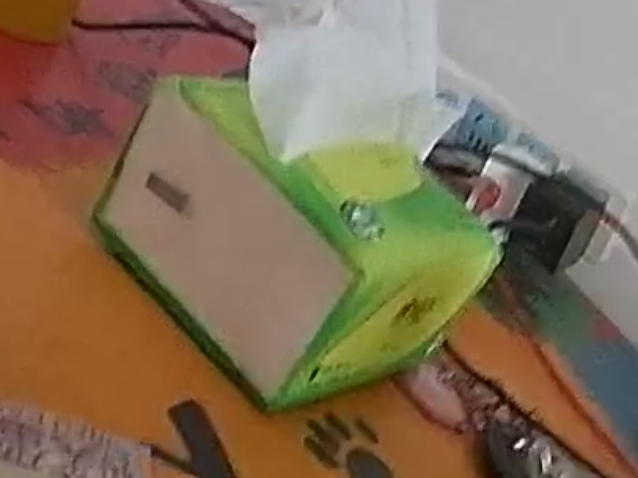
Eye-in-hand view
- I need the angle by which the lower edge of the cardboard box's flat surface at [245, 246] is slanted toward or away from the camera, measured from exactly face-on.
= 3 deg away
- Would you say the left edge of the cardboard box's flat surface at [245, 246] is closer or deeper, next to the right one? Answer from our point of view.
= Deeper
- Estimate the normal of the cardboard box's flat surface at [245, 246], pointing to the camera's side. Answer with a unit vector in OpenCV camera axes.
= x=-0.47, y=0.04, z=-0.88
